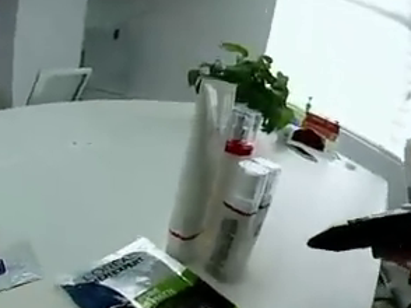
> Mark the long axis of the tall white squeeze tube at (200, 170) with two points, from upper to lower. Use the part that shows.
(218, 80) and (179, 261)
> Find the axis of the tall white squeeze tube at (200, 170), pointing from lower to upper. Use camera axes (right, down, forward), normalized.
x=0.21, y=-0.94, z=-0.27
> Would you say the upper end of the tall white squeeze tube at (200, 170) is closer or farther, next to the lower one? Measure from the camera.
closer
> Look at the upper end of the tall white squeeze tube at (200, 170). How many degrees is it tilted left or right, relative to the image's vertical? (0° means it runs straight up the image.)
right by 12 degrees
